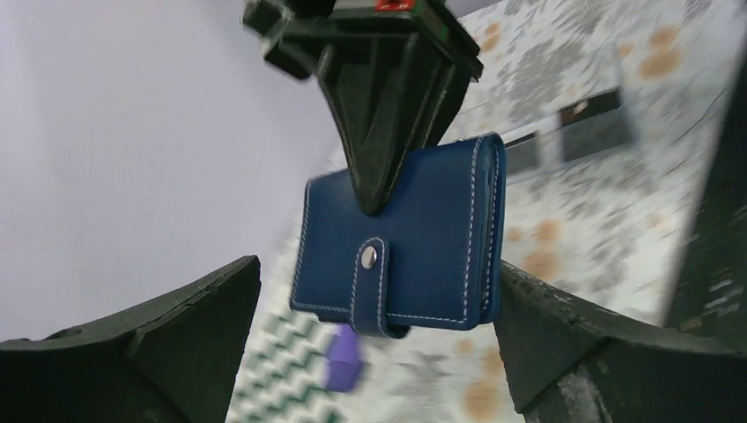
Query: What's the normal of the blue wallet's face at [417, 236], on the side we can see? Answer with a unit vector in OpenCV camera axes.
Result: [-0.65, -0.21, -0.73]
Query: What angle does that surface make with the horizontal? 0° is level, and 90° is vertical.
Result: 19°
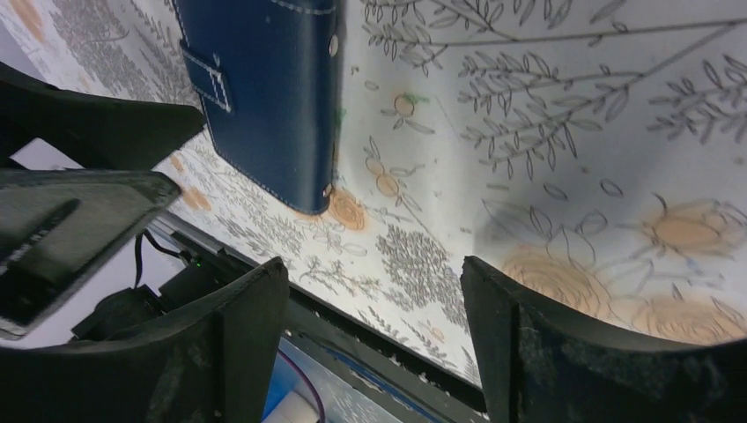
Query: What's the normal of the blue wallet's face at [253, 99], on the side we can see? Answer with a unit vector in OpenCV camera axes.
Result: [-0.56, 0.60, -0.57]
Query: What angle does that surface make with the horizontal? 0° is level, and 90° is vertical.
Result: 4°
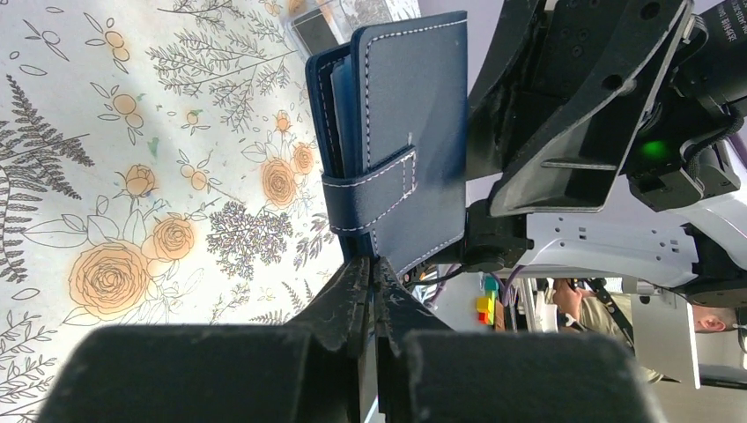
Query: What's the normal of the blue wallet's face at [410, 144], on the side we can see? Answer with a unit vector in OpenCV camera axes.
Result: [0.74, 0.30, -0.61]
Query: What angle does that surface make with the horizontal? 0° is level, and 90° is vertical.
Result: 25°
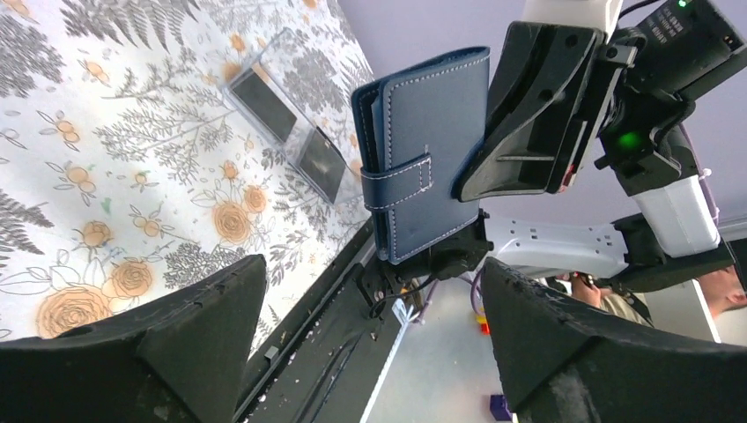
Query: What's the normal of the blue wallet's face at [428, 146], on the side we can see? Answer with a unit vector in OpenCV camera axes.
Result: [0.59, 0.45, -0.67]
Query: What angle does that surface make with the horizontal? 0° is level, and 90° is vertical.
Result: 47°
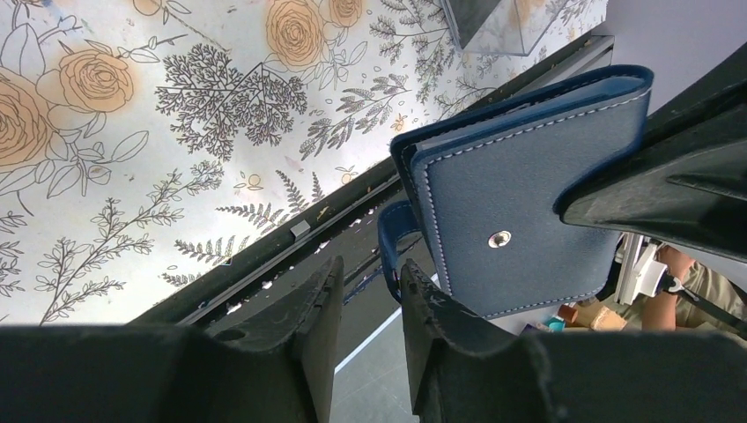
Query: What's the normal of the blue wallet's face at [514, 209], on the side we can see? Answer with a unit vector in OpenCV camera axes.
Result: [0.12, 0.64, -0.76]
